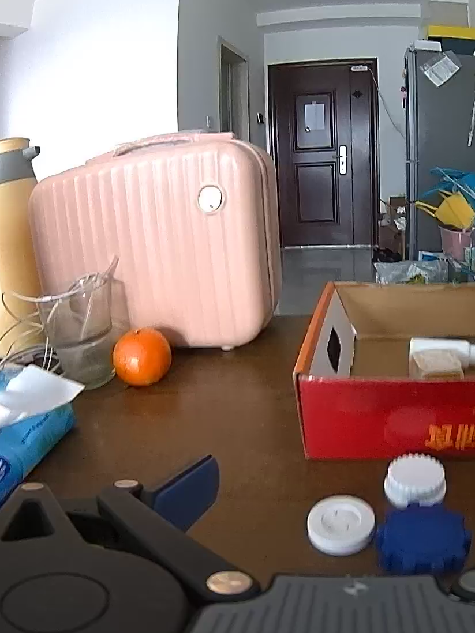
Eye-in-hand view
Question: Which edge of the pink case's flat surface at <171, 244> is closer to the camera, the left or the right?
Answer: Right

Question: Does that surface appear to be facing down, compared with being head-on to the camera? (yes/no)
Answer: Yes

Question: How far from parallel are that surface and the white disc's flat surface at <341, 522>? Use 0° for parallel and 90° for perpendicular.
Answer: 89°

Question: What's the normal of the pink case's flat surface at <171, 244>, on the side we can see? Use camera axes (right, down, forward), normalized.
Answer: x=-0.23, y=0.36, z=-0.90

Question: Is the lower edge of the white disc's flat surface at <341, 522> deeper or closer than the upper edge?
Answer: Closer

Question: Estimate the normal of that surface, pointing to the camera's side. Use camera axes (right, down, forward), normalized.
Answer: x=-0.12, y=-0.92, z=-0.36

